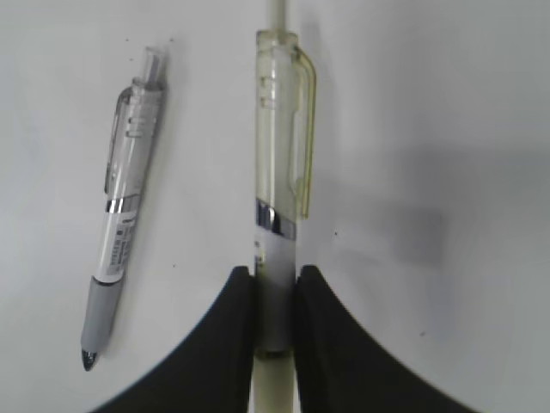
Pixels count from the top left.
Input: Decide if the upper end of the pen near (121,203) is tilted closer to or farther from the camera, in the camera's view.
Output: Closer
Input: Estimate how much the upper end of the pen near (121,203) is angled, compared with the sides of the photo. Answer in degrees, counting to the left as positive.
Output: -10
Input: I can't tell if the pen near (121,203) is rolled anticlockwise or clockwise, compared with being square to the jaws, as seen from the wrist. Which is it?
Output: Clockwise
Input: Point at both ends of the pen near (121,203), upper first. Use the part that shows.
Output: (148,47) and (91,370)
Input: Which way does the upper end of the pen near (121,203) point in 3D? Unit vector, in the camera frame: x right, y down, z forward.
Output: x=0.28, y=-0.87, z=-0.40
